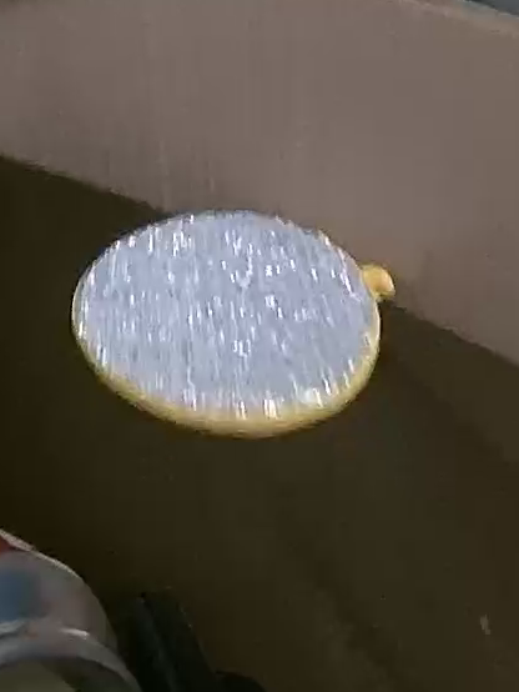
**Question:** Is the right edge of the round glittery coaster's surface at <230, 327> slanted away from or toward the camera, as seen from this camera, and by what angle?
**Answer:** 3 degrees away

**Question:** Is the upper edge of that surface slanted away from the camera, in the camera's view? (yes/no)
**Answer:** yes

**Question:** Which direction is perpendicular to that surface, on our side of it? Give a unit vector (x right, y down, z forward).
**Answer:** x=0.07, y=-0.69, z=-0.72

